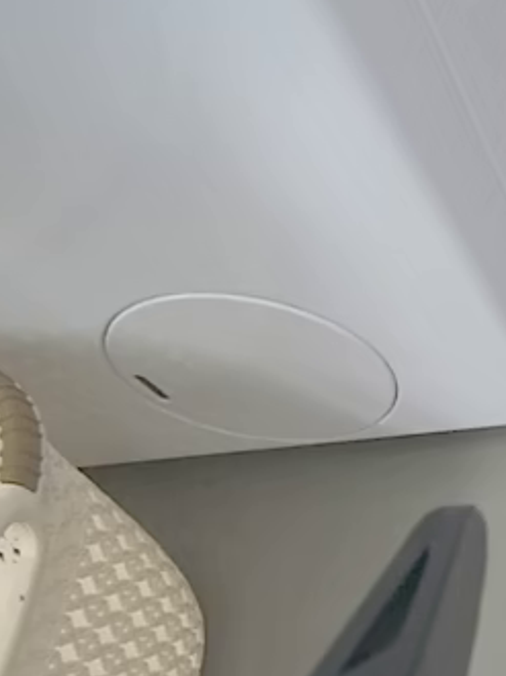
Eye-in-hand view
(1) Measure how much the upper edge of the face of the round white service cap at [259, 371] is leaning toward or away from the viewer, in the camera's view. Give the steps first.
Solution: Normal (right, down, forward): x=-0.20, y=0.83, z=-0.51
Result: toward by 60 degrees
